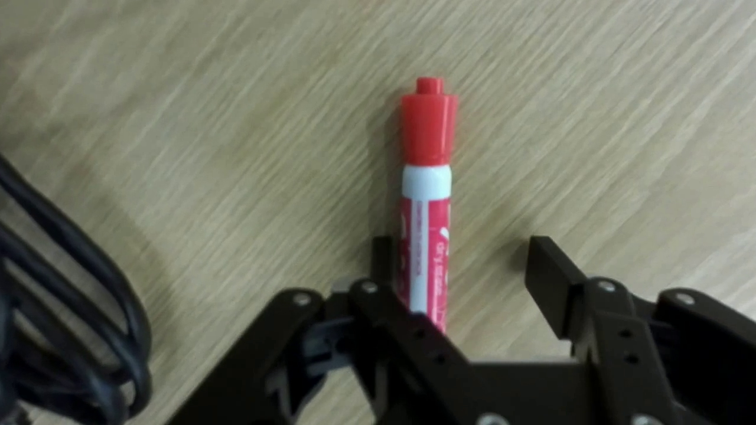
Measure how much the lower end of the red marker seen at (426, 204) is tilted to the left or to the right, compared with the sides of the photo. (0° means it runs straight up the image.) Left by 2 degrees
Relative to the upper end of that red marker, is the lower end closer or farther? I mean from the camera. Farther
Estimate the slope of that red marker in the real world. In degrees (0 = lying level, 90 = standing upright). 2 degrees
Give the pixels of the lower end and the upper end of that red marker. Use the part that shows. (422, 330) and (430, 77)
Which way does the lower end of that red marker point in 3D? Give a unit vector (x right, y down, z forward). [0.00, 0.97, 0.26]
